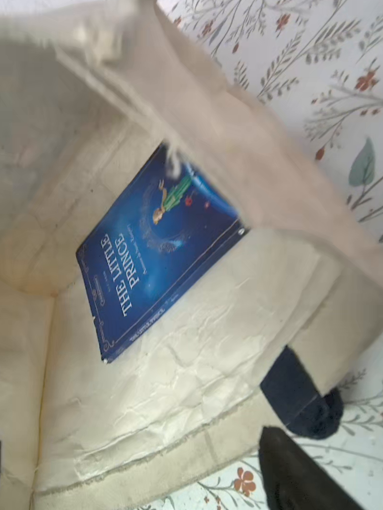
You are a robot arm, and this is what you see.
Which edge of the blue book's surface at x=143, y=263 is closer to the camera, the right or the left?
the right edge
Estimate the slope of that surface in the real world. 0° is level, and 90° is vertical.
7°
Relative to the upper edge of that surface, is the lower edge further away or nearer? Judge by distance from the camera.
nearer
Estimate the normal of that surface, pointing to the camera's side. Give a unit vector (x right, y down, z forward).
x=-0.55, y=-0.23, z=-0.80
